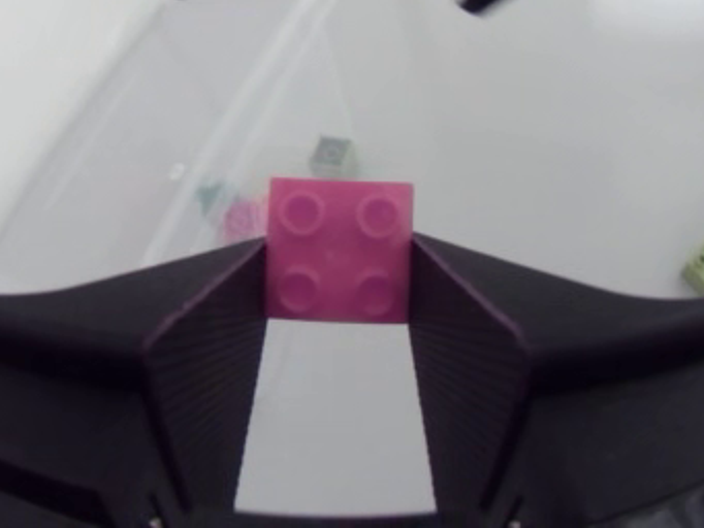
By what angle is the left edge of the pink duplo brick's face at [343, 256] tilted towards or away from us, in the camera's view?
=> away by 1 deg
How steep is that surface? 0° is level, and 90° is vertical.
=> 34 deg
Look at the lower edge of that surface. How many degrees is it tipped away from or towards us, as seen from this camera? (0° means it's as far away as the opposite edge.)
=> away by 5 deg
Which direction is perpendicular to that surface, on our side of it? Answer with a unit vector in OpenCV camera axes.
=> (0.01, 0.10, -1.00)
